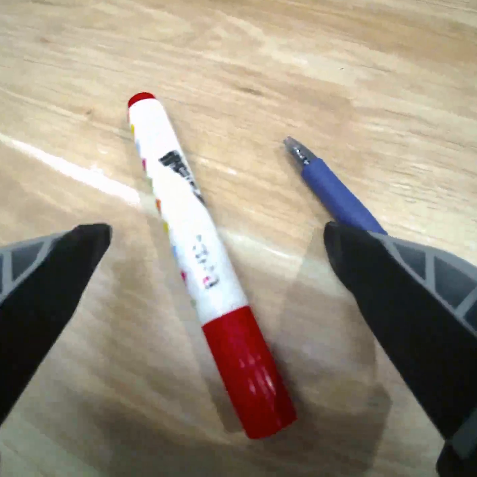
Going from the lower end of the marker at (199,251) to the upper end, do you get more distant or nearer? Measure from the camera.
more distant
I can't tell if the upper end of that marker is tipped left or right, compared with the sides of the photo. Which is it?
left
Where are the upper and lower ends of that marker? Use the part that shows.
(137,93) and (276,432)
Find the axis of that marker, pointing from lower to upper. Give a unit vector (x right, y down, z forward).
(-0.42, -0.88, 0.24)
